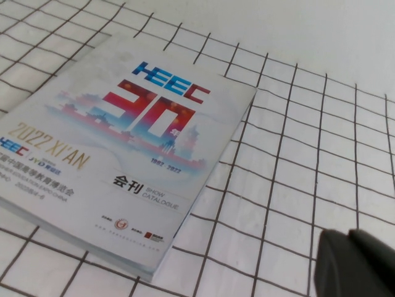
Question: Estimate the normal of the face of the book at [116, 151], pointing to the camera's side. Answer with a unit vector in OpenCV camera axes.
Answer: (0.22, -0.68, -0.70)

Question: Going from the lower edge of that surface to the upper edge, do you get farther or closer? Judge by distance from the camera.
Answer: farther

